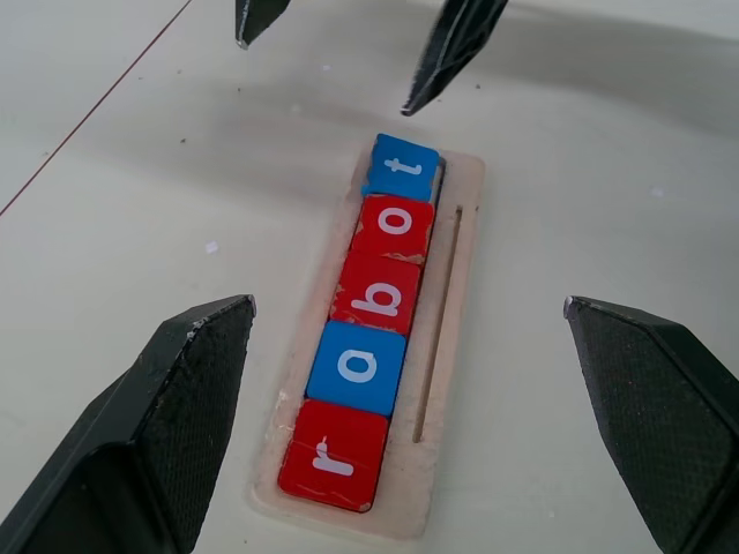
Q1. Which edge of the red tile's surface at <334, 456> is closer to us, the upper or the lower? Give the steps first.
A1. Normal (right, down, forward): x=0.03, y=-0.49, z=-0.87
Result: Lower

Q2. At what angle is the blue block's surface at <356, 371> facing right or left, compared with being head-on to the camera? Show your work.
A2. Normal (right, down, forward): x=0.04, y=-0.51, z=-0.86
Result: 1 degree right

